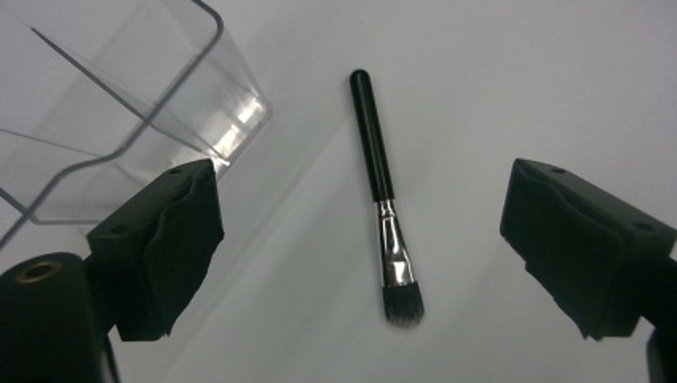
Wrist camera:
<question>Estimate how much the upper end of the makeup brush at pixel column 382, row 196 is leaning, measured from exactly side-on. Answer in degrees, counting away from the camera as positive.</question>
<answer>-2</answer>
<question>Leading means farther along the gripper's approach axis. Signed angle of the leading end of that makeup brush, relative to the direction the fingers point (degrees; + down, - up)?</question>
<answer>-72</answer>
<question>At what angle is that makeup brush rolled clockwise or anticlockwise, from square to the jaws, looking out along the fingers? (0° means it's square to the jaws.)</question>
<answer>anticlockwise by 12°</answer>
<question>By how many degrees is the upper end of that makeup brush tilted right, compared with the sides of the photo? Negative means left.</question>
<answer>-11</answer>
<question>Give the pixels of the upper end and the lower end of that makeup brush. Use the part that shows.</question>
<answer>column 356, row 69 and column 408, row 325</answer>
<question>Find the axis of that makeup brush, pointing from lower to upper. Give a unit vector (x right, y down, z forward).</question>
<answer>[-0.20, -0.98, 0.01]</answer>
